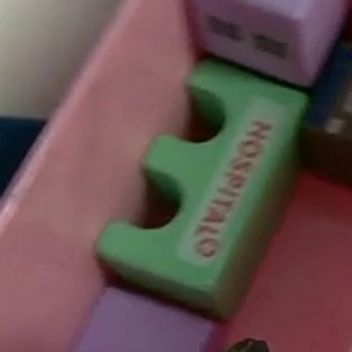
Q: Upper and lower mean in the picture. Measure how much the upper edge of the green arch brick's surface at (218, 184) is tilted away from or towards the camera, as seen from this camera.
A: 25 deg away
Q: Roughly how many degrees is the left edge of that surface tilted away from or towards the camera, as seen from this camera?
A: 9 deg away
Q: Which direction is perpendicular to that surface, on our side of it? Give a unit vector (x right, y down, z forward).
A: [-0.18, -0.42, -0.89]
